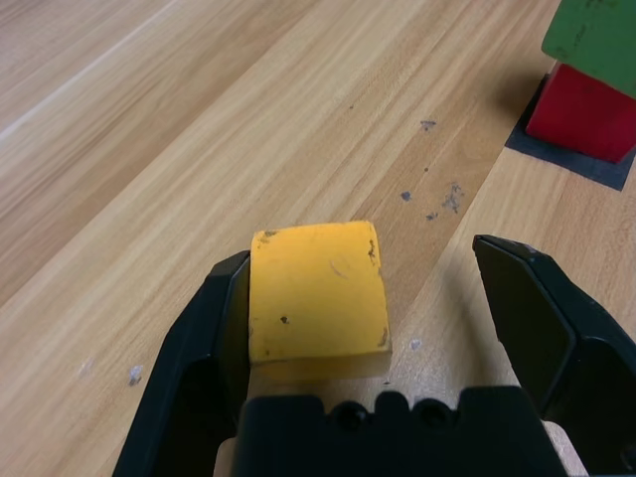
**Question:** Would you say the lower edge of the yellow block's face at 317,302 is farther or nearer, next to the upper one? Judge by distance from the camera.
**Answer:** nearer

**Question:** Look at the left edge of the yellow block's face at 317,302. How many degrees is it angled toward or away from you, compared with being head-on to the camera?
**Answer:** 5° away

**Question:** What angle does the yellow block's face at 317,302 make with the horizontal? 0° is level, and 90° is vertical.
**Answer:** 1°

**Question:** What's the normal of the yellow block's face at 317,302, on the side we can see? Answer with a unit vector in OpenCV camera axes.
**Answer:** x=-0.08, y=-0.47, z=-0.88

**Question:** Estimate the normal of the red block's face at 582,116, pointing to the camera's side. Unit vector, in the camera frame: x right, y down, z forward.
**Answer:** x=-0.48, y=0.78, z=-0.40

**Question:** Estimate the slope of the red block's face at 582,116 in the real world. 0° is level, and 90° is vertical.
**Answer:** 89°

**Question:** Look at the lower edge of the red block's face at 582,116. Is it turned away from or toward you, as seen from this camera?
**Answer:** away

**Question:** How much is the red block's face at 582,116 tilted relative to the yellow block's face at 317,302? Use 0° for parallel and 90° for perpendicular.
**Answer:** 88°

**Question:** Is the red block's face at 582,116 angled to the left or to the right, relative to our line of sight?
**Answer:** left

